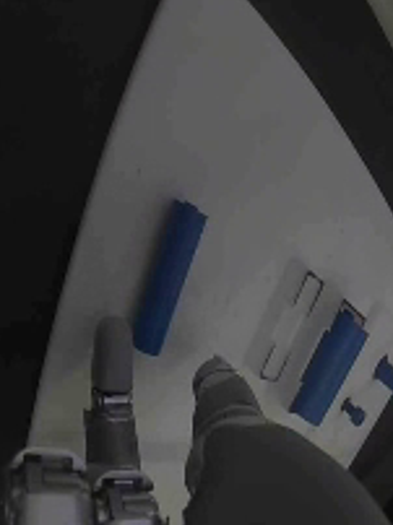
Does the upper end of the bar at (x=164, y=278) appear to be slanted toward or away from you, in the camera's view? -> Toward me
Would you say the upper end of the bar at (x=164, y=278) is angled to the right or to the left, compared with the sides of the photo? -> To the right
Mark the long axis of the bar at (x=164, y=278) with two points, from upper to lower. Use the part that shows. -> (x=189, y=204) and (x=141, y=351)
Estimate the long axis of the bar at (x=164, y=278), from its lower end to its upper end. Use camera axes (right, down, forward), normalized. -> x=0.40, y=-0.91, z=-0.09
